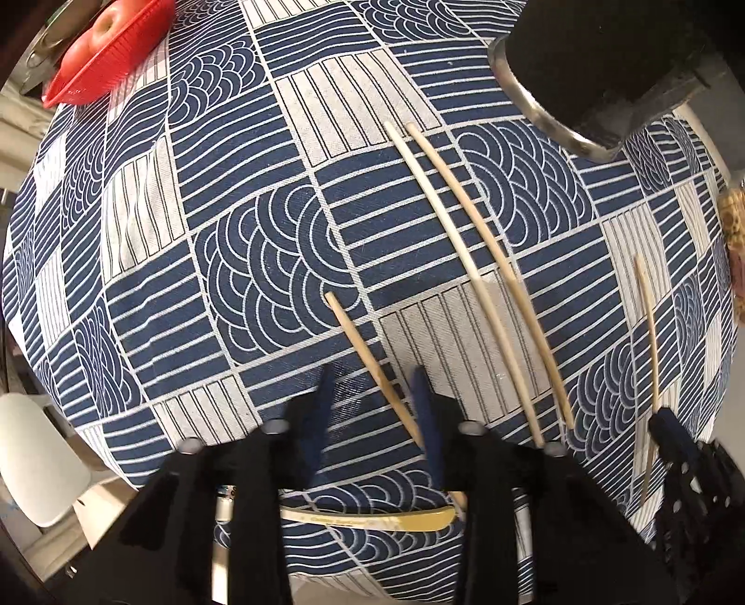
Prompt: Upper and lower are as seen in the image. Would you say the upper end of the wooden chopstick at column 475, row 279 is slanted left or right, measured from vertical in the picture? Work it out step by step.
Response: Ends: upper column 385, row 121; lower column 539, row 448
Result: Left

